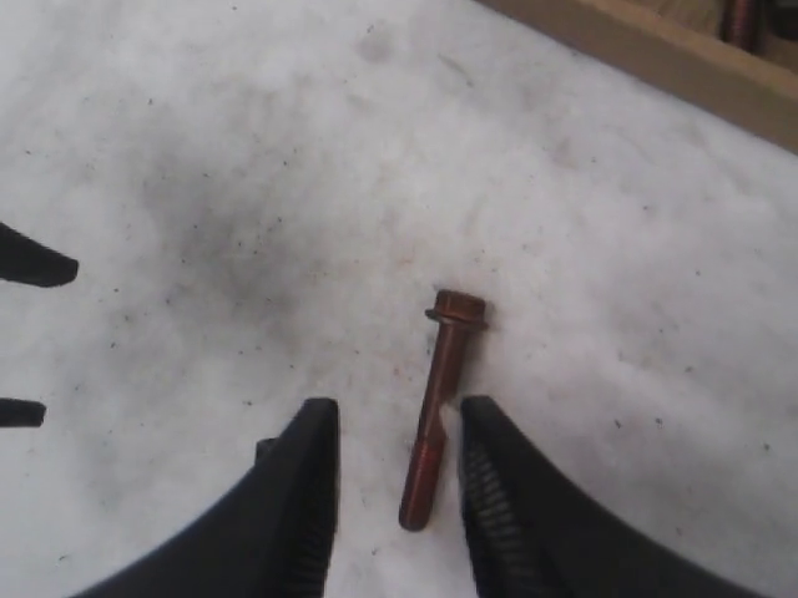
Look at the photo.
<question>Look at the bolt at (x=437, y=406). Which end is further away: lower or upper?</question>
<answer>The lower end.</answer>
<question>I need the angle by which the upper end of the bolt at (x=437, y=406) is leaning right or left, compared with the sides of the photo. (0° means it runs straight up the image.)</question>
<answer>13 deg right.</answer>
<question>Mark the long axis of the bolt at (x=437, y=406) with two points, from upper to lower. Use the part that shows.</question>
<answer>(x=464, y=293) and (x=408, y=530)</answer>
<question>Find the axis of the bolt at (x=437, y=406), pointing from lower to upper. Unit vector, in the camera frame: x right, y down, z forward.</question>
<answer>[0.22, -0.97, -0.10]</answer>
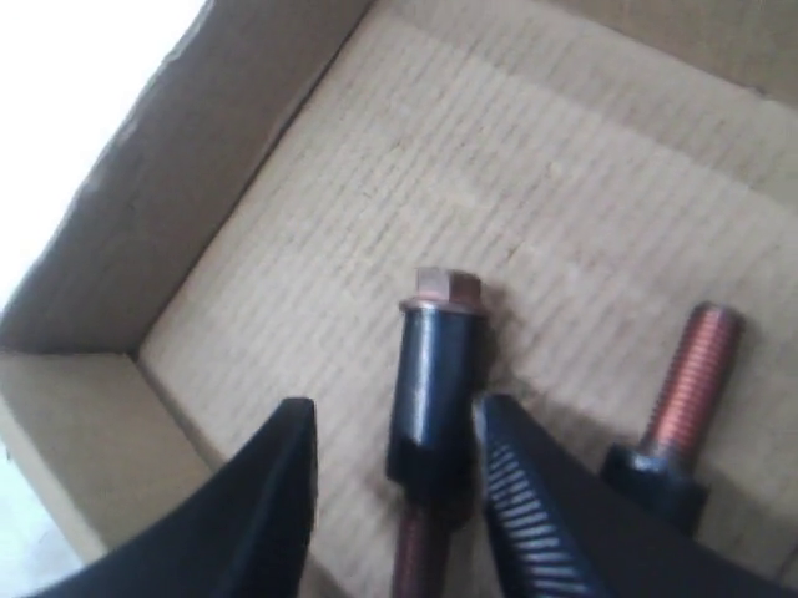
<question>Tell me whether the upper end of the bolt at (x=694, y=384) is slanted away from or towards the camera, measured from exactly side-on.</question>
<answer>Away from the camera.</answer>
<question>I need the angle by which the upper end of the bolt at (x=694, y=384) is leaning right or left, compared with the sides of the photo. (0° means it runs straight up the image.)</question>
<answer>18 deg right.</answer>
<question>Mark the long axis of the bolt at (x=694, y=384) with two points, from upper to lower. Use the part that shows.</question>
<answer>(x=719, y=304) and (x=668, y=464)</answer>
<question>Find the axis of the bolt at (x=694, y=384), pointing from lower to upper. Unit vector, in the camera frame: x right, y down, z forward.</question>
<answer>[0.38, -0.91, 0.13]</answer>
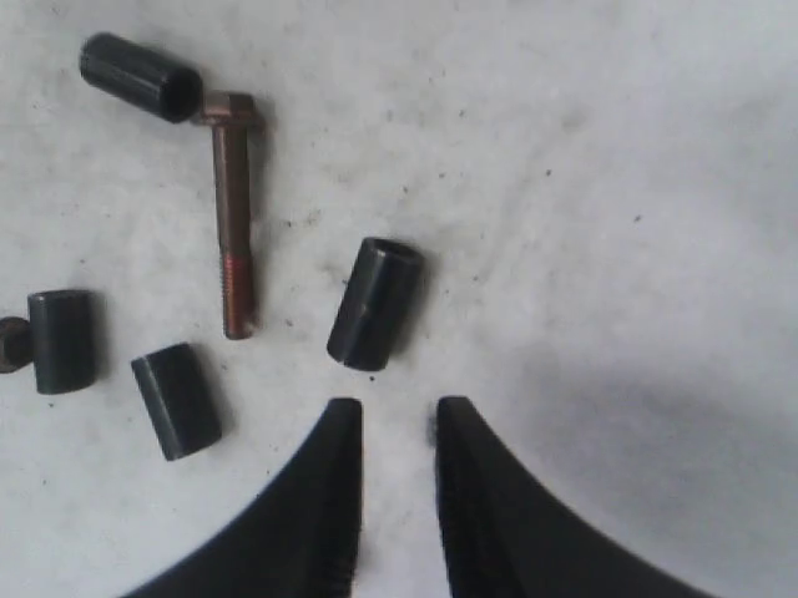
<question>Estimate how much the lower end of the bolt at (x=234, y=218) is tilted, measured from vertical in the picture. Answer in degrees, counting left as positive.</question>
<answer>-3</answer>
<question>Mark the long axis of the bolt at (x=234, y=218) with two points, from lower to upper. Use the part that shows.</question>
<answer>(x=239, y=339) and (x=228, y=93)</answer>
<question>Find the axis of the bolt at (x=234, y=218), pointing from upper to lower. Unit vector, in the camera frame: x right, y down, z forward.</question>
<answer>[-0.01, 0.97, 0.25]</answer>
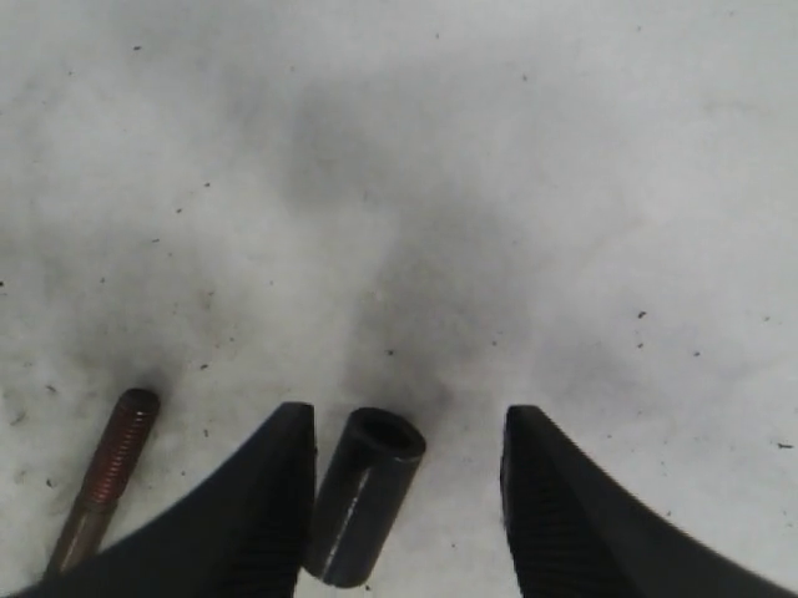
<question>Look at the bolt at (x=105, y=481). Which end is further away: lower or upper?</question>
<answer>The lower end.</answer>
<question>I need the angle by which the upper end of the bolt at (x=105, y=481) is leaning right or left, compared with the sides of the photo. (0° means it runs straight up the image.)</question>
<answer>24 deg right.</answer>
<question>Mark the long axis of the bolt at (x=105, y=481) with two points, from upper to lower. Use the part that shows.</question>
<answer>(x=146, y=390) and (x=59, y=584)</answer>
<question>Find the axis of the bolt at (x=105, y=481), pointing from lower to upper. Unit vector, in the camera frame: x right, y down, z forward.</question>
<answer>[0.45, -0.87, -0.21]</answer>
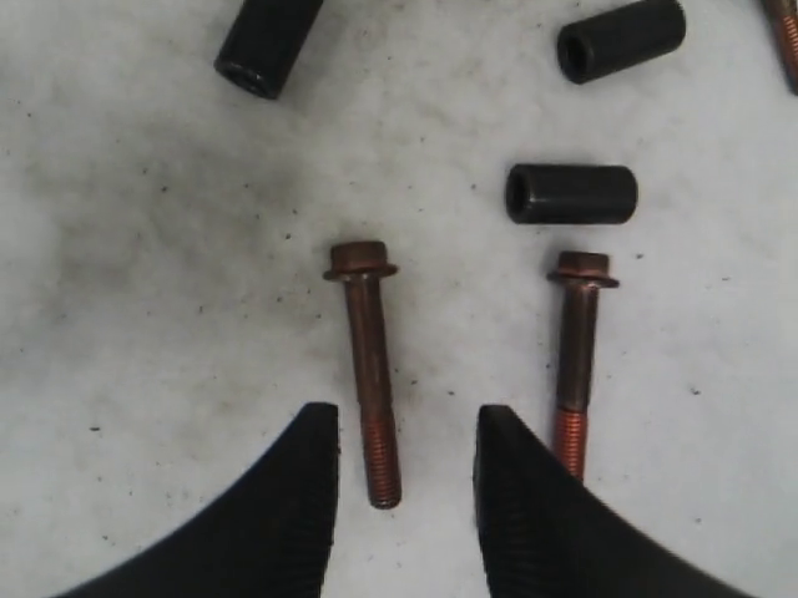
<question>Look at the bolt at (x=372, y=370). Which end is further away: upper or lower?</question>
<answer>The lower end.</answer>
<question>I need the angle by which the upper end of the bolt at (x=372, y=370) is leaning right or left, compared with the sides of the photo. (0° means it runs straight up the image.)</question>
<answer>6 deg left.</answer>
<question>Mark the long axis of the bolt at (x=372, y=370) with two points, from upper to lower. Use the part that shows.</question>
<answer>(x=359, y=242) and (x=385, y=509)</answer>
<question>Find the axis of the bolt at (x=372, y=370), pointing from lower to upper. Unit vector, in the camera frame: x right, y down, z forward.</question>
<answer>[-0.09, -0.98, -0.16]</answer>
